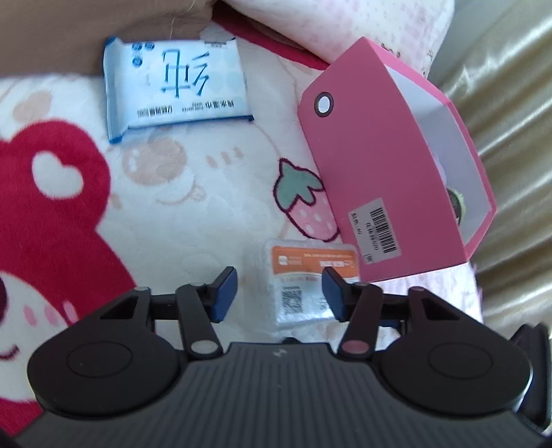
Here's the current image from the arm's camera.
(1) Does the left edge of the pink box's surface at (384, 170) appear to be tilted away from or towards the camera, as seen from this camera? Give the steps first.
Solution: Normal (right, down, forward): [-0.81, 0.15, -0.57]
Result: Away from the camera.
